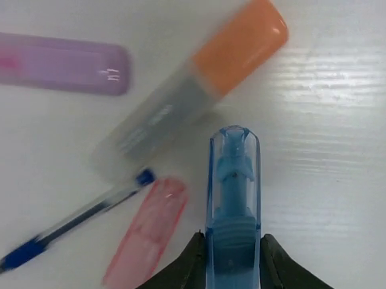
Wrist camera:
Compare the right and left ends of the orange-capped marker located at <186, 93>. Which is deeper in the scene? The left end.
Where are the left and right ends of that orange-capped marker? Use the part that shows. <99, 170> and <279, 13>
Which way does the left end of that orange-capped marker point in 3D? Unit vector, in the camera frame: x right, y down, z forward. (-0.72, 0.57, 0.40)
